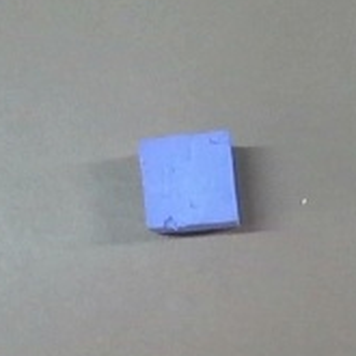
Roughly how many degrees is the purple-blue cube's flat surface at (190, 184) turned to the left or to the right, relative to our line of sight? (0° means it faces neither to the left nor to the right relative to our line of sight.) left by 1°
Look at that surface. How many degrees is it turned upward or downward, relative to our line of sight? up by 7°
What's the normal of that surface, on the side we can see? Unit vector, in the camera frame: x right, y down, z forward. [-0.04, -0.12, -0.99]
